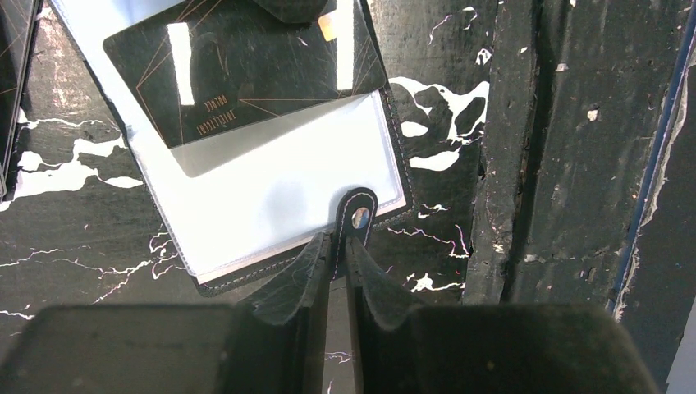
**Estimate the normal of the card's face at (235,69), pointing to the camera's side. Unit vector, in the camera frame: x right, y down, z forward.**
(0.20, 0.32, -0.93)

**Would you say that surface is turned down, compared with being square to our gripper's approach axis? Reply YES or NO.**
NO

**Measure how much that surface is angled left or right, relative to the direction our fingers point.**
Right by 12 deg.

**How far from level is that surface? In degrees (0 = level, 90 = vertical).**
1 deg.

